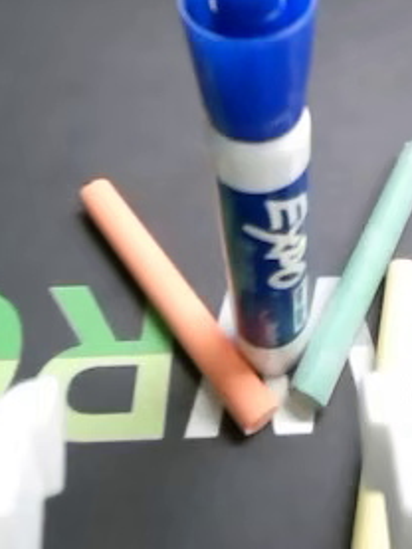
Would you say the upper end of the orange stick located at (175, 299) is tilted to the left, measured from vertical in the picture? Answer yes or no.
yes
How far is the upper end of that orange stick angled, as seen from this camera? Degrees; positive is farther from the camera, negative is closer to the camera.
26
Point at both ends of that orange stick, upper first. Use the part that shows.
(89, 182) and (266, 423)
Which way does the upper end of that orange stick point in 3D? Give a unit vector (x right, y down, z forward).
x=-0.57, y=-0.70, z=0.42
